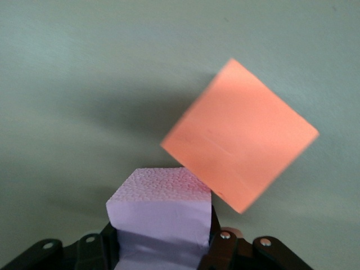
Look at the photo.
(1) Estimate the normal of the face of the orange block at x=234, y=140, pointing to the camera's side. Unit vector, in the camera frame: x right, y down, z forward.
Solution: [-0.19, 0.04, -0.98]
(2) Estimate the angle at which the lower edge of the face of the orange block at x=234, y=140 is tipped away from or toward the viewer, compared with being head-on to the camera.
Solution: Away by 4°.
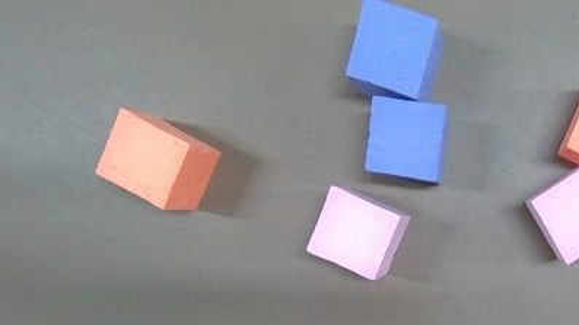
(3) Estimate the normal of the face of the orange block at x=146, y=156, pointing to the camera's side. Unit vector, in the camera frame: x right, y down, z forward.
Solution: [-0.31, -0.07, -0.95]
